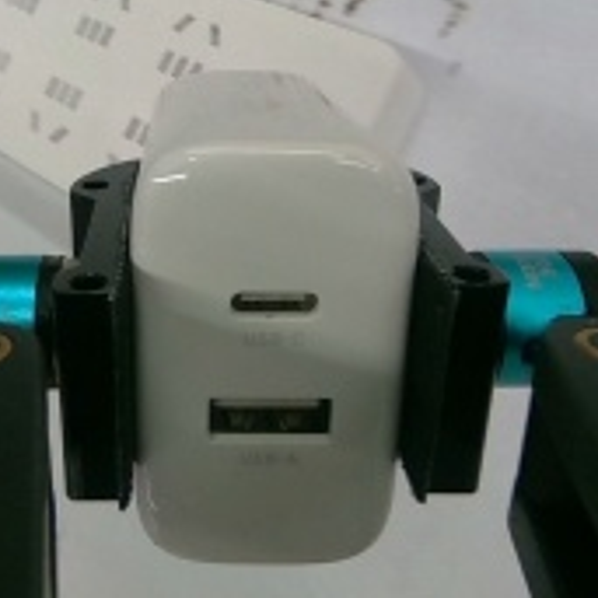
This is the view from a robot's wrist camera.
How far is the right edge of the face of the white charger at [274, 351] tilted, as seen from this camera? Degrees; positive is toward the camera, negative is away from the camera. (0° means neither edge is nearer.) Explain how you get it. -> Normal (right, down, forward): (0.15, 0.42, -0.90)
Result: -8
